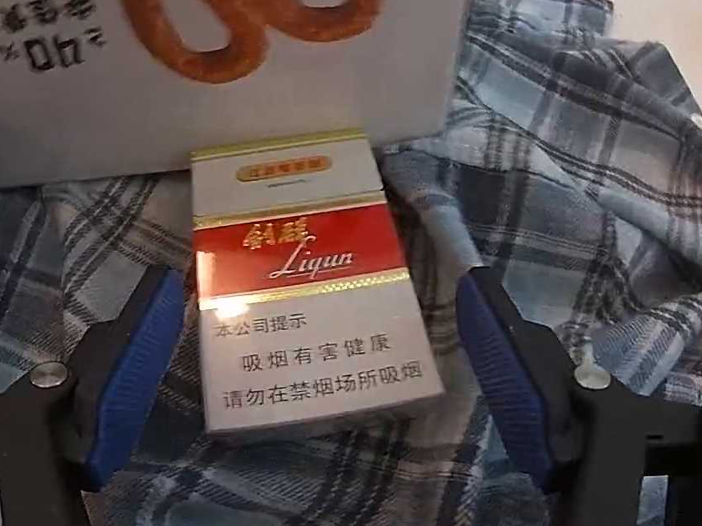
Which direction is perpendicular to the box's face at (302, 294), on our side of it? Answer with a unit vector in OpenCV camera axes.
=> (-0.01, -0.47, -0.88)
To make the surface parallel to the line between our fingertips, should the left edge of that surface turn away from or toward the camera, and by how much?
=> turn it 4° toward the camera
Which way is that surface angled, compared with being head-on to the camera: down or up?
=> up
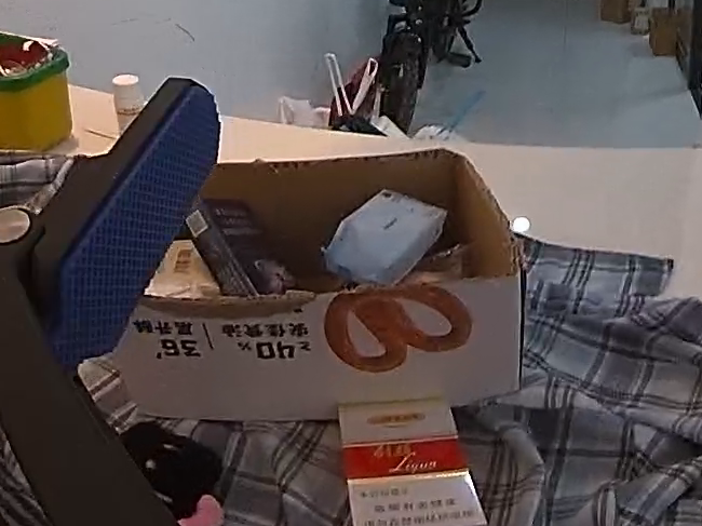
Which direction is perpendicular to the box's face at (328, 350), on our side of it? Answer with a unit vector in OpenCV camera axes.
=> (0.02, 0.57, -0.82)
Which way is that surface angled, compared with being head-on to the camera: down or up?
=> down
